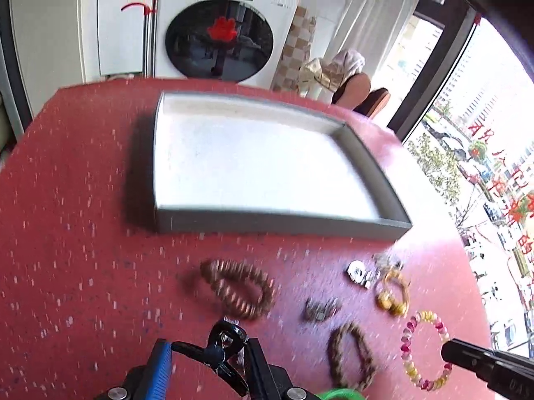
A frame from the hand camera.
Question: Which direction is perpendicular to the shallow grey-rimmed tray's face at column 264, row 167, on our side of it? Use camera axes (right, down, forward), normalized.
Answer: [0.32, -0.66, -0.69]

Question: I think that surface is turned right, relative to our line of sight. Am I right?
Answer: Yep.

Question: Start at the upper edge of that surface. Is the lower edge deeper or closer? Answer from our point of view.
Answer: Closer.

